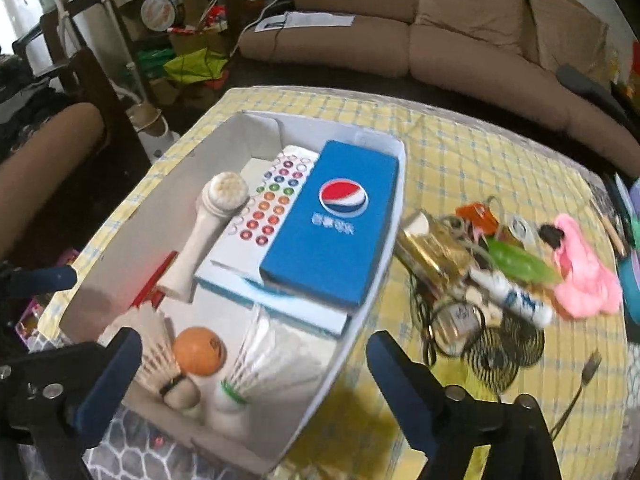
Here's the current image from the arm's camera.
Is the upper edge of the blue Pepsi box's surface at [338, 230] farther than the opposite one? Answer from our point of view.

yes

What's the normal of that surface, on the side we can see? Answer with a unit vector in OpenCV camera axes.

(0.00, -0.57, -0.82)

